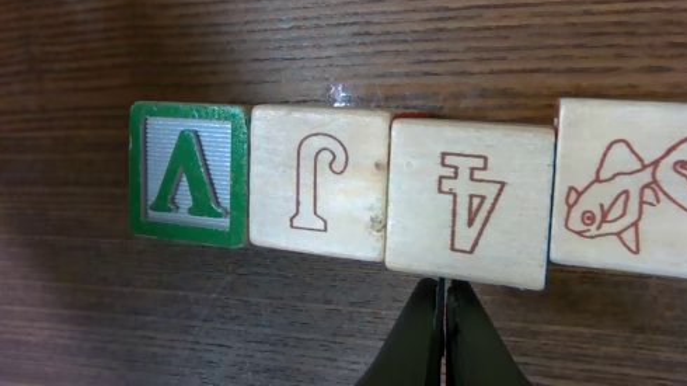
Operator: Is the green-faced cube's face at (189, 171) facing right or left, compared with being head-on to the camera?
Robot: Left
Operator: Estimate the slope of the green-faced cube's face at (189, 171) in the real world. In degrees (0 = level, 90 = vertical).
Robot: 0 degrees
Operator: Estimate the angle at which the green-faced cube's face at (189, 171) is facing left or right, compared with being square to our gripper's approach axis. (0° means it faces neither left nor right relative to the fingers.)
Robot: Left by 13 degrees
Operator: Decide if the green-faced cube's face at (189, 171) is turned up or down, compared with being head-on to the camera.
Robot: Down
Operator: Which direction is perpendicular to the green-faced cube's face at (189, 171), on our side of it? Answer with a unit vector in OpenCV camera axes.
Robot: x=-0.42, y=0.16, z=-0.89
